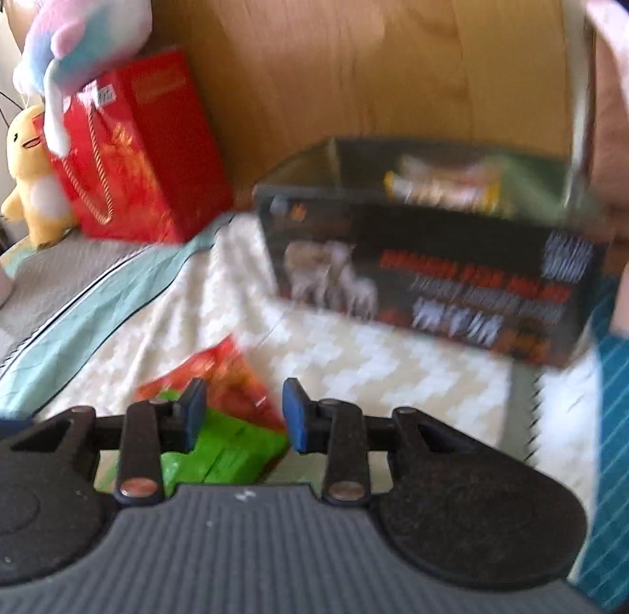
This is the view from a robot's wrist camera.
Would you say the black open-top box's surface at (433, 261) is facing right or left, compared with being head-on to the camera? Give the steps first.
Normal (right, down, forward): (-0.48, 0.58, -0.66)
Result: left

